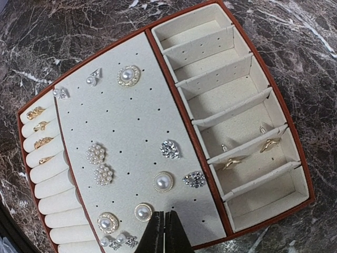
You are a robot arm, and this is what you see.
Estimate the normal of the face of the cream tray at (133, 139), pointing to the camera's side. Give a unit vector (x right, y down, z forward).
(-0.20, -0.10, -0.97)
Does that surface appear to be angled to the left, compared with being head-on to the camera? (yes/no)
Yes
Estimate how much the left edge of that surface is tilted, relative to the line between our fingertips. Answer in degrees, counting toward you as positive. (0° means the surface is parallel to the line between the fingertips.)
-13
